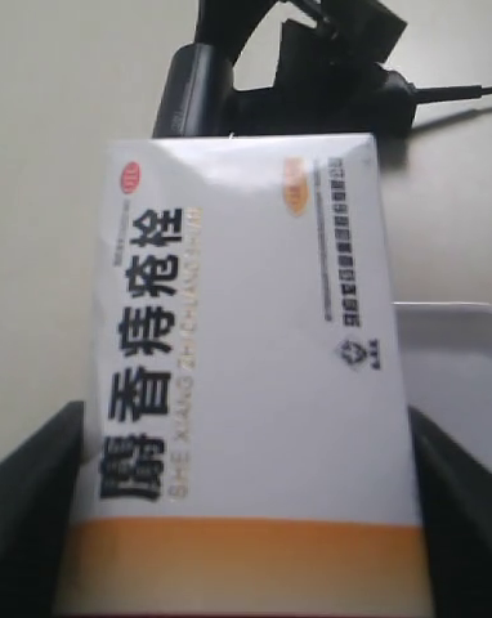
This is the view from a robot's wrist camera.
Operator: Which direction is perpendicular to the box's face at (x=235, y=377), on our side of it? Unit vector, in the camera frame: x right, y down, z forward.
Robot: [0.02, -0.44, -0.90]
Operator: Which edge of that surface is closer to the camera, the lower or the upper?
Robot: lower
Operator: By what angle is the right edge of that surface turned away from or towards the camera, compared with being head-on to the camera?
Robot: 0°
